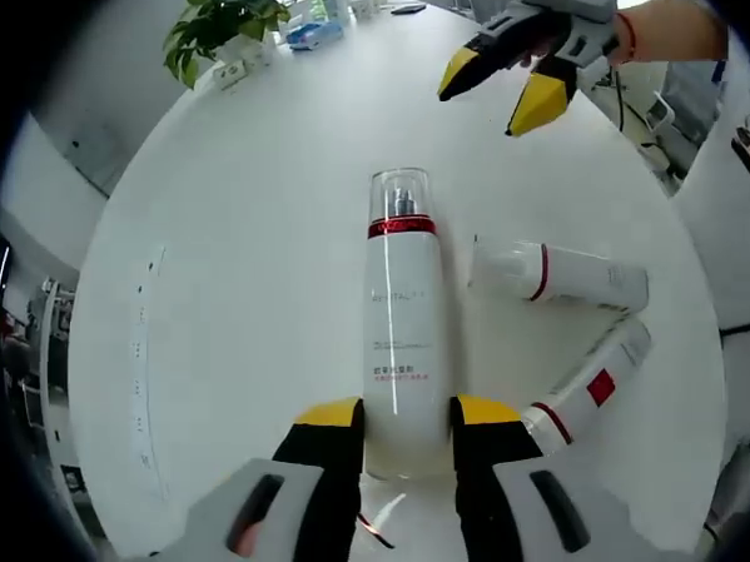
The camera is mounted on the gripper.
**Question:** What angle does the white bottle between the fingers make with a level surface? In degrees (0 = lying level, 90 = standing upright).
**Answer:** 1°.

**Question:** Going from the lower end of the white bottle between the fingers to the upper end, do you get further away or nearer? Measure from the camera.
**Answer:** Further away.

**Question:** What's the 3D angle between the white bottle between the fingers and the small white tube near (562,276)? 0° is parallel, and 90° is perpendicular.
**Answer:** 75°.

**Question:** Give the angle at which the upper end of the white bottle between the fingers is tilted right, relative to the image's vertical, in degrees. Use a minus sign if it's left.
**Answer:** -3

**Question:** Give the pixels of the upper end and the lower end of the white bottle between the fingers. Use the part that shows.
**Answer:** (395,170) and (411,477)

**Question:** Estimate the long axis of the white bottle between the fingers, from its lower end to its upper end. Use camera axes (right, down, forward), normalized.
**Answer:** (-0.01, -0.93, 0.36)

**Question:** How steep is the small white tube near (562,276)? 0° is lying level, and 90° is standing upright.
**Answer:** 3°.

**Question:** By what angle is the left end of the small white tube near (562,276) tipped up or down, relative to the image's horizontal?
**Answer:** Up by 9°.

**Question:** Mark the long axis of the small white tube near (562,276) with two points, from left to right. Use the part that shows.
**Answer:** (472,263) and (649,292)

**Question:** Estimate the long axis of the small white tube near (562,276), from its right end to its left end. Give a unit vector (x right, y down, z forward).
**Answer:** (-0.93, -0.14, 0.34)

